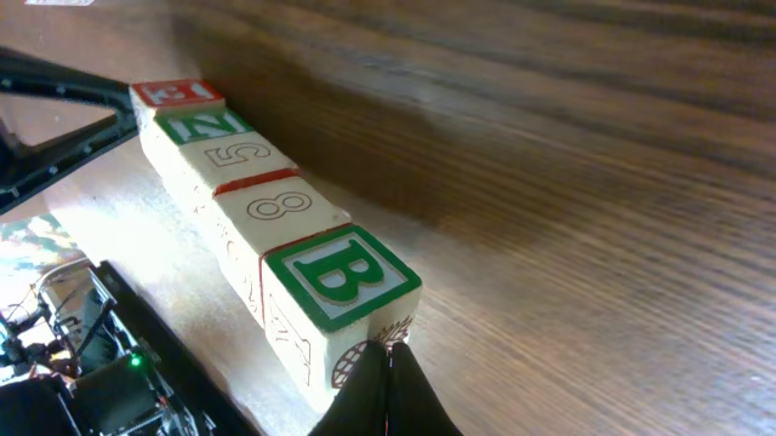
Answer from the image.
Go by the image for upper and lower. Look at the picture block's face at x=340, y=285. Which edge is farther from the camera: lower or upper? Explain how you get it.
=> Normal (right, down, forward): (0.12, -0.78, -0.61)
Result: the upper edge
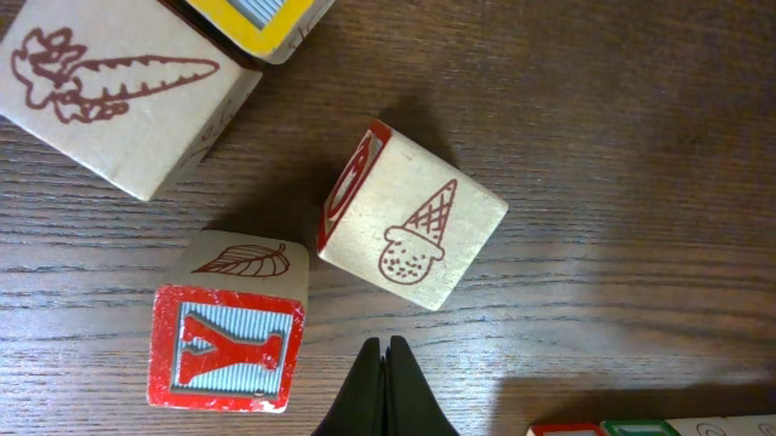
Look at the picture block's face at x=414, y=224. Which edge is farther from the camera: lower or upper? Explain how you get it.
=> Normal (right, down, forward): (0.16, 0.32, -0.93)
Result: the lower edge
